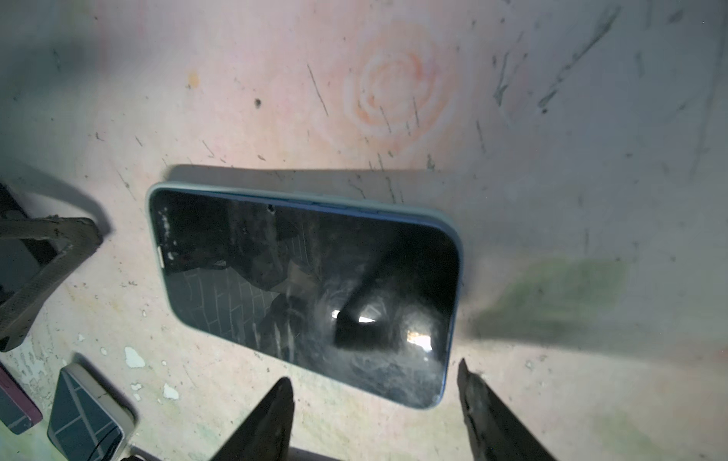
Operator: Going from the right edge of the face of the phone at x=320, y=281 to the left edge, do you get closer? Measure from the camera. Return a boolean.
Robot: false
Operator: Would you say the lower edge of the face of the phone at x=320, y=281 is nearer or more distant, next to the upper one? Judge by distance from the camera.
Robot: more distant
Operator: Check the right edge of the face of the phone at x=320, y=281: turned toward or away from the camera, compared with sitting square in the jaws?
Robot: toward
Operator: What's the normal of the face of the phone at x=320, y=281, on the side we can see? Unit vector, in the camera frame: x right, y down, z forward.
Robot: x=-0.34, y=0.25, z=-0.90
